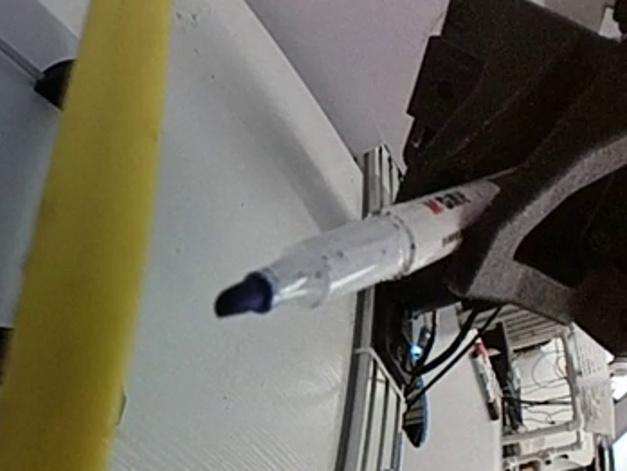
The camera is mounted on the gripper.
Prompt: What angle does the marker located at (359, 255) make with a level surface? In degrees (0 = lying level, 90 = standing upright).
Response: 18°

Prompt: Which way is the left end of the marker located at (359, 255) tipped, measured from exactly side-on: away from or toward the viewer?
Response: Toward the viewer

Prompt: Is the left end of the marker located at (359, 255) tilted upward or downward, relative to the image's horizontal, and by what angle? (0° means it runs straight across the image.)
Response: Downward by 22°

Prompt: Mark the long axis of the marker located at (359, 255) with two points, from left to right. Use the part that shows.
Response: (214, 310) and (501, 195)

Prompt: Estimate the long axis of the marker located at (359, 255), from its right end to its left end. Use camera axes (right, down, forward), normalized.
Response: [-0.63, 0.20, -0.75]

